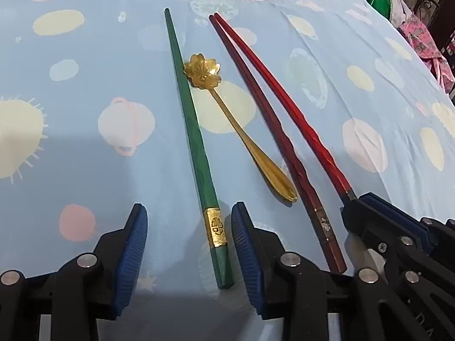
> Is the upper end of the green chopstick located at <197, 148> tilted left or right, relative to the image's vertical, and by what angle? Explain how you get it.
Ends: upper <165, 8>; lower <227, 288>
Result: left by 12°
